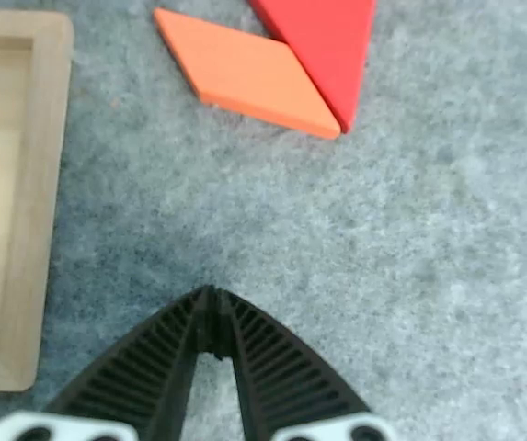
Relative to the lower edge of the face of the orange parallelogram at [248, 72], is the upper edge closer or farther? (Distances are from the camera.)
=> Farther
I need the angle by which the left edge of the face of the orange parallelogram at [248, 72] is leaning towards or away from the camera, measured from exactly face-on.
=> Towards by 2°
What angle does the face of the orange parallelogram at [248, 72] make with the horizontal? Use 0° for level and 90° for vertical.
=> 1°
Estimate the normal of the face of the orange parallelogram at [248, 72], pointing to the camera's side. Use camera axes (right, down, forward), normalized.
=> (0.07, -0.16, -0.98)
